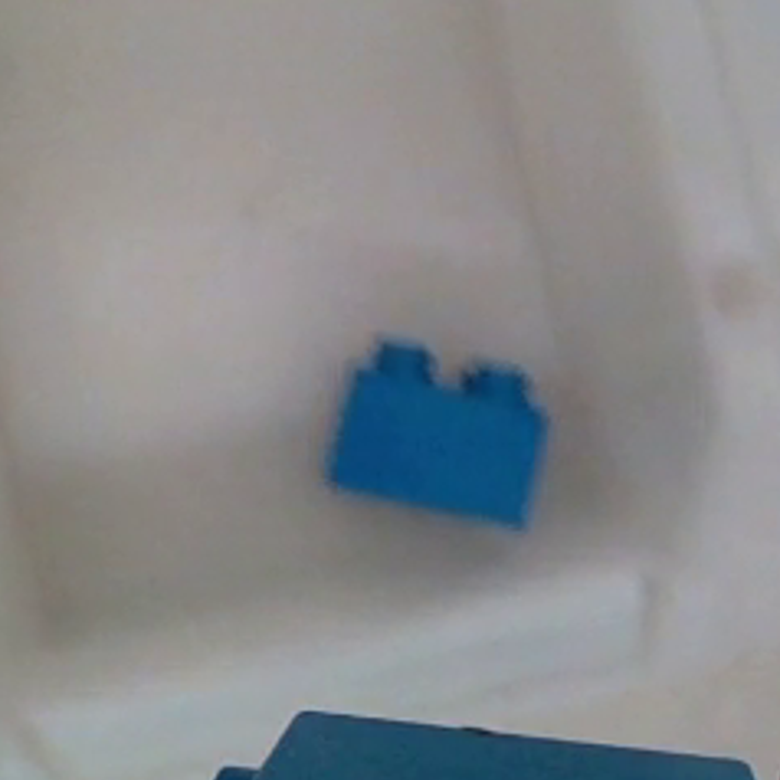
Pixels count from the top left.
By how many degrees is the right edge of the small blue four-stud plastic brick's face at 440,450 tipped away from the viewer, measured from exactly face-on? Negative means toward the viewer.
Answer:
3
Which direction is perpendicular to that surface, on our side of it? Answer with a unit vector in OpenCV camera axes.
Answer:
(0.01, -0.02, -1.00)
